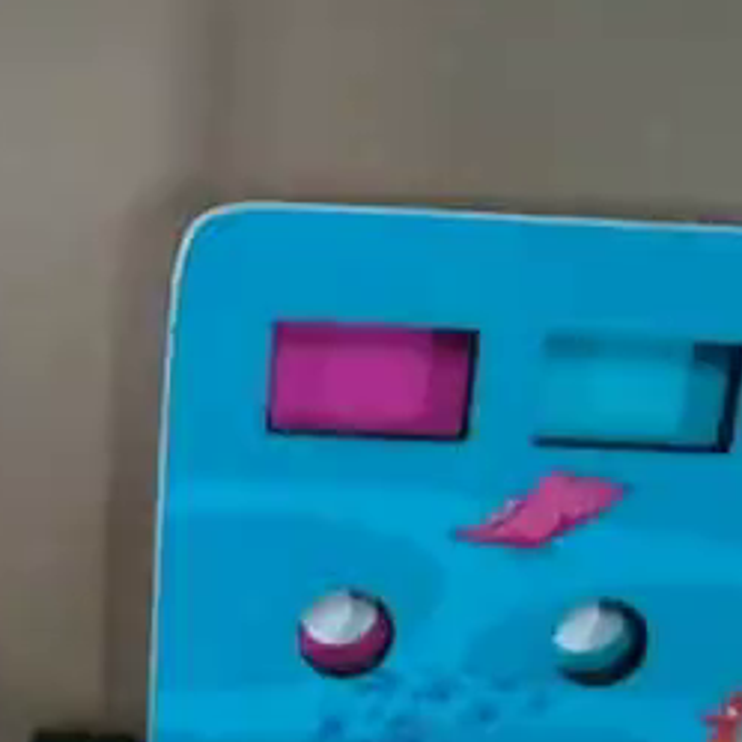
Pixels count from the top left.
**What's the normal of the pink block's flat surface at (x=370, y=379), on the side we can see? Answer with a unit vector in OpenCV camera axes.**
[0.20, 0.22, -0.96]

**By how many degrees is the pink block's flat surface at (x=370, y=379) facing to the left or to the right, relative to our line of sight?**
12 degrees right

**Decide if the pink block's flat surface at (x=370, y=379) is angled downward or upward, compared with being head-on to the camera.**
down

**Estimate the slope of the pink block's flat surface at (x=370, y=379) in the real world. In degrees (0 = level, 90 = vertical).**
1 degree

